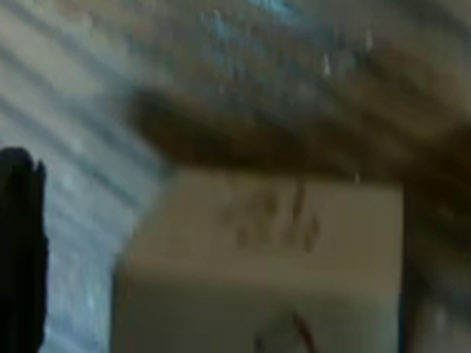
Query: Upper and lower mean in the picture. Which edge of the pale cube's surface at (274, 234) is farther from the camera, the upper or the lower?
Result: the upper edge
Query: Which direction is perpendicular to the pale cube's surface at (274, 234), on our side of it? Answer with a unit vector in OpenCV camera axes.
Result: x=0.07, y=-0.94, z=-0.34
